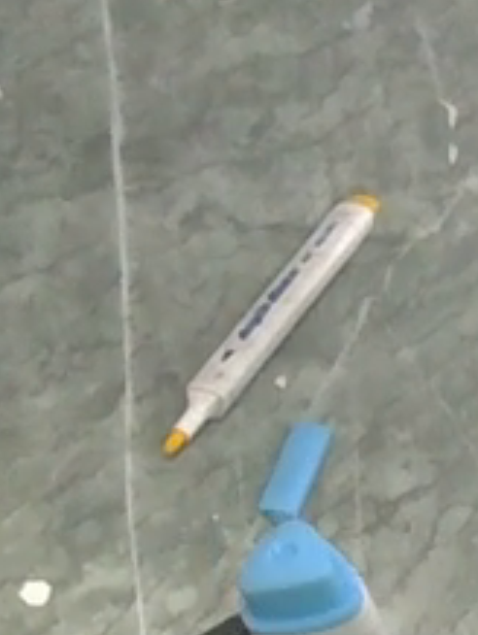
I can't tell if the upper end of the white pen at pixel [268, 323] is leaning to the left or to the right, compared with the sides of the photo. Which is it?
Right.
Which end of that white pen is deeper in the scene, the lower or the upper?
Upper.
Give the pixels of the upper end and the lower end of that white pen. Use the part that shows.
[371, 196] and [164, 452]
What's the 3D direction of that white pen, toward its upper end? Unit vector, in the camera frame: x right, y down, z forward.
[0.55, -0.67, 0.51]
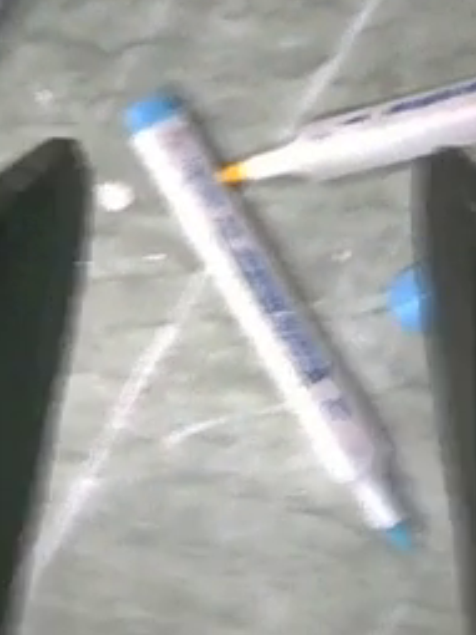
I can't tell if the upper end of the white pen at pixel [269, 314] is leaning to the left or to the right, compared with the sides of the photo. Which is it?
Left.
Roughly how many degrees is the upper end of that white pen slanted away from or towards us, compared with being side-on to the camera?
2° towards.
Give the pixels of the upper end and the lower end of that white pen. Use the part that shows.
[139, 101] and [411, 546]
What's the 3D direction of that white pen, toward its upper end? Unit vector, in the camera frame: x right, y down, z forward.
[-0.53, -0.85, -0.02]
